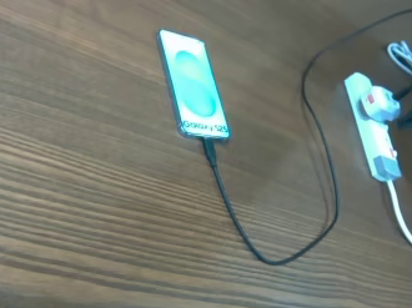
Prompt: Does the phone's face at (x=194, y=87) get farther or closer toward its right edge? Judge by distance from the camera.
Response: Farther

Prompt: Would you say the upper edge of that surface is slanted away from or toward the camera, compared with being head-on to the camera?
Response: Away

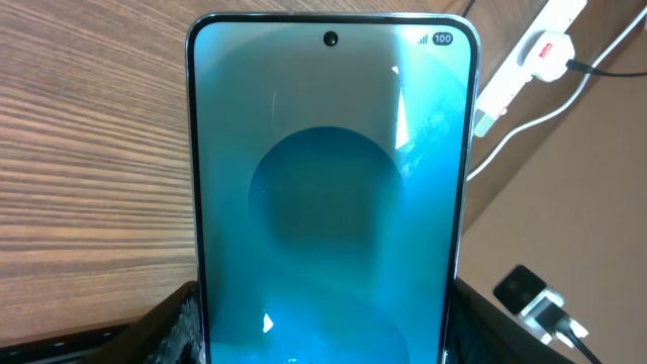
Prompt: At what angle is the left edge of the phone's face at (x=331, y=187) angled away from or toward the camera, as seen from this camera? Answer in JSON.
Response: {"direction": "away", "degrees": 1}

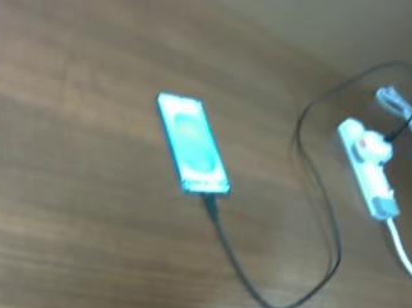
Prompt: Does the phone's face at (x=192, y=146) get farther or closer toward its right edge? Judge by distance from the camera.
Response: Farther

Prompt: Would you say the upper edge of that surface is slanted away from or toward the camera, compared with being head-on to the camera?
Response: Away

